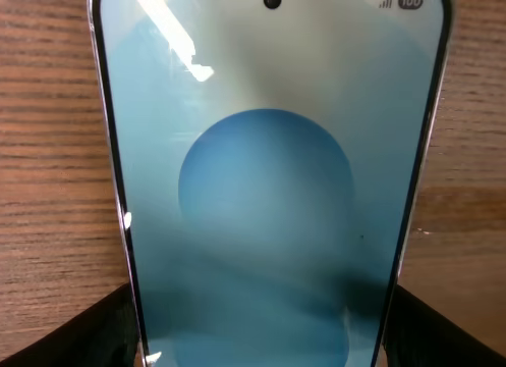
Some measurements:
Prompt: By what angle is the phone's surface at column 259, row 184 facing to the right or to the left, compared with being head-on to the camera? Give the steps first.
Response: Normal (right, down, forward): (0.06, 0.34, -0.94)
Result: right by 5 degrees

